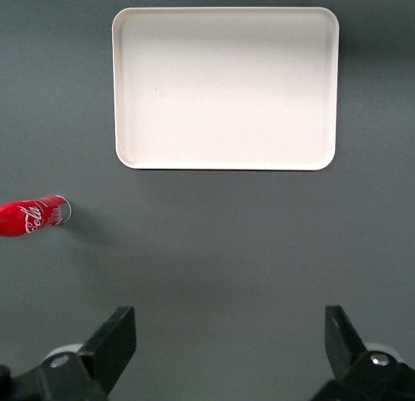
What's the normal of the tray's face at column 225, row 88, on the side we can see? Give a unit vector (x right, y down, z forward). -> [-0.15, 0.12, -0.98]
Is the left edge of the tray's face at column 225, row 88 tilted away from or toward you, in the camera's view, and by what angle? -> 6 degrees away.
